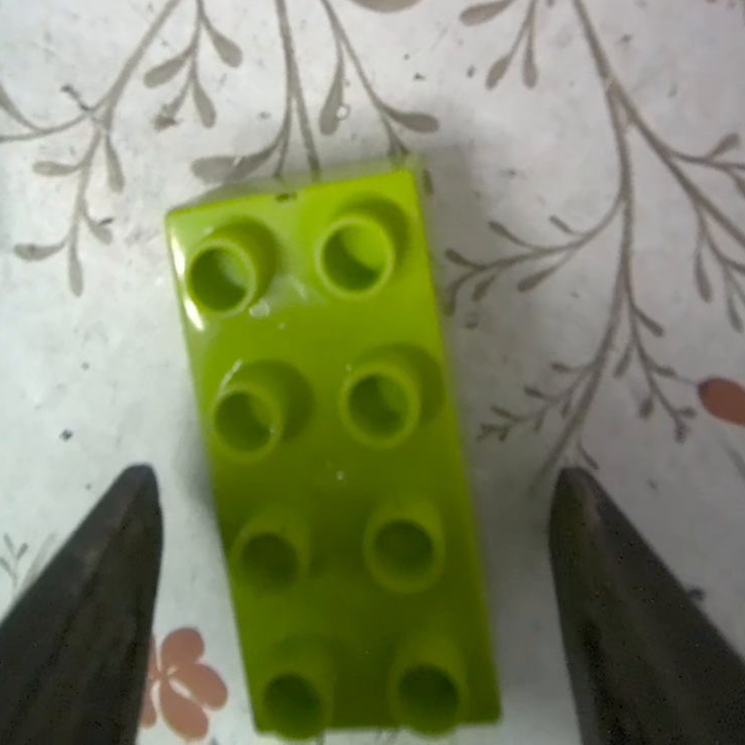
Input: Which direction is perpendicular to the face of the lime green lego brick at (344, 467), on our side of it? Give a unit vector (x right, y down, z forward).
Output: [-0.06, 0.38, -0.92]
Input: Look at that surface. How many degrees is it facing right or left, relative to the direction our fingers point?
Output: left by 5°
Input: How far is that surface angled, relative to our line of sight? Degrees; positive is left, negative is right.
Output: 6
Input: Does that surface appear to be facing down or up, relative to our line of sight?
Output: down
